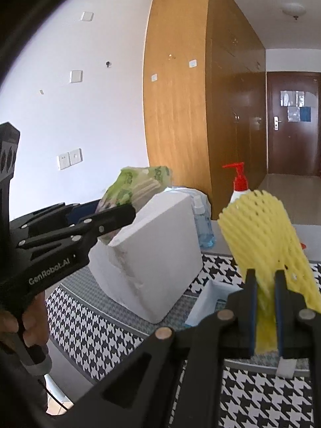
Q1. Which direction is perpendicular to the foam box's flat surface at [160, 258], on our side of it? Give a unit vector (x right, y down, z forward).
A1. x=0.73, y=0.09, z=-0.68

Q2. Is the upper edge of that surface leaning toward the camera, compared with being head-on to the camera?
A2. yes

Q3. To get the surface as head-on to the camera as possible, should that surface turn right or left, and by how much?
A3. turn it 48 degrees left

